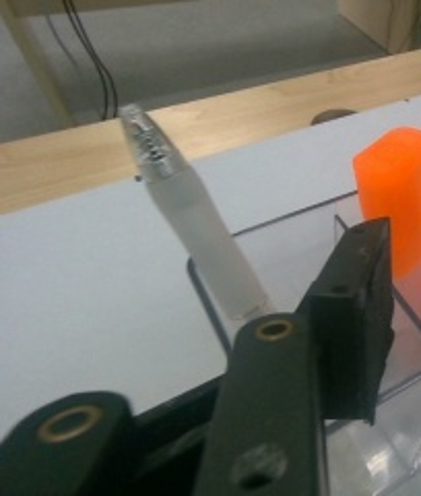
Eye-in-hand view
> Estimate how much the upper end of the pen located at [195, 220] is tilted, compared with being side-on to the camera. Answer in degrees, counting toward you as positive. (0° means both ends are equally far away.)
12
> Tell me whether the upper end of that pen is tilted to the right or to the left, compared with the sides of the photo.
To the left.
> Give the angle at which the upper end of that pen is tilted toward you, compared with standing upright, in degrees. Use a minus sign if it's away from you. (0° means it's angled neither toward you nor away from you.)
-31
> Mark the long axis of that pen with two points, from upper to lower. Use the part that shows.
[126, 107] and [256, 319]
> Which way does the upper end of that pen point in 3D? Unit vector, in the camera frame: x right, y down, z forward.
[-0.47, -0.85, -0.26]
